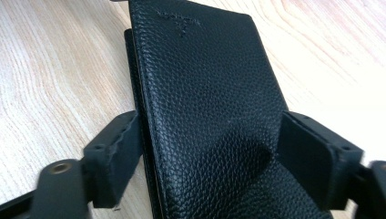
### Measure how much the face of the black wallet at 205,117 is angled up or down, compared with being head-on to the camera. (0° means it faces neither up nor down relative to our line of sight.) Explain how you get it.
Normal (right, down, forward): x=0.28, y=-0.35, z=-0.90
Result: 19° up.

